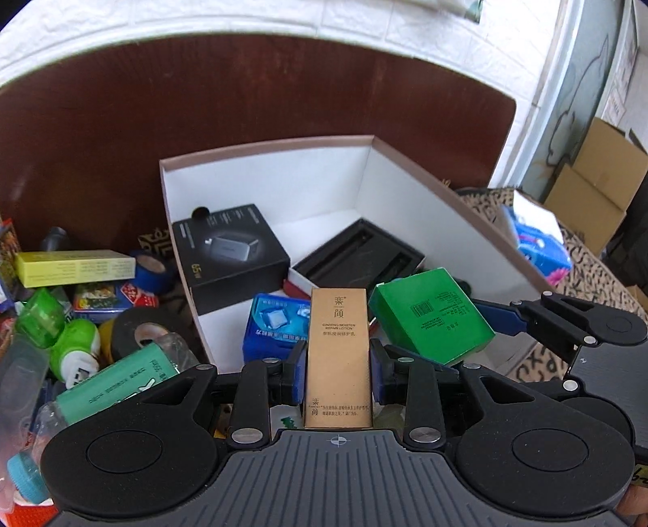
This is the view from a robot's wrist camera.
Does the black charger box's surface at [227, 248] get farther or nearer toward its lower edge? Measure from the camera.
Nearer.

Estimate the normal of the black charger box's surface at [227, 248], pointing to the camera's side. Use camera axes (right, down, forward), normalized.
x=0.18, y=-0.69, z=-0.70

